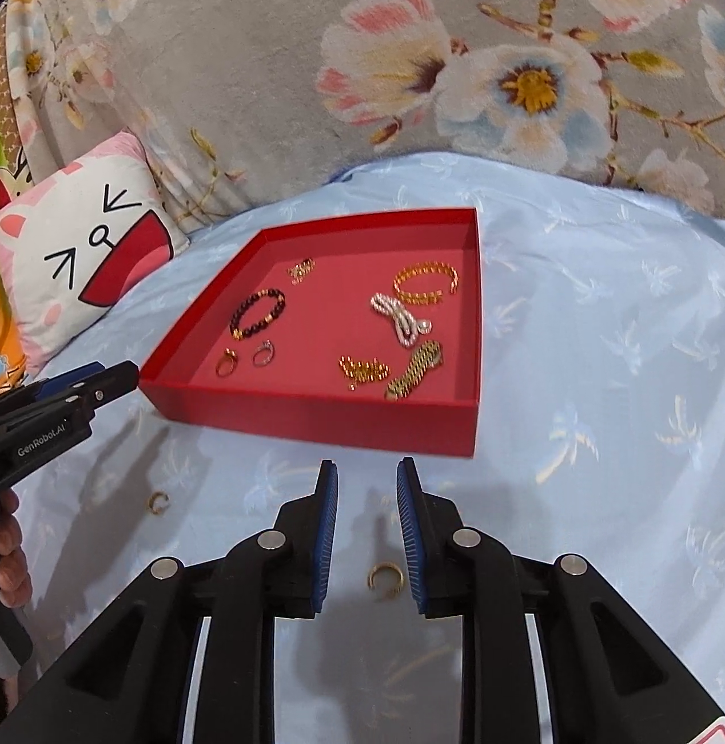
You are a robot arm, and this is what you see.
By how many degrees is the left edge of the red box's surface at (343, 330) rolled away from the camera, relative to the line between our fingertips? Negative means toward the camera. 12
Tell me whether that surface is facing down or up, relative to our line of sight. up
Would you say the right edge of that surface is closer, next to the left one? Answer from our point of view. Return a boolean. true
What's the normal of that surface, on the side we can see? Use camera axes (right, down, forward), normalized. (-0.21, -0.67, -0.71)
